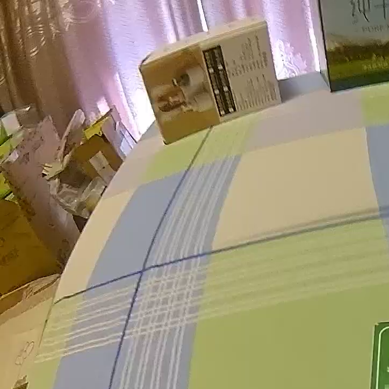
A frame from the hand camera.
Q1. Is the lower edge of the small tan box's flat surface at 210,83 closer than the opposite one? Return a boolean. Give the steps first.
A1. Normal (right, down, forward): x=0.00, y=0.48, z=-0.88
Result: false

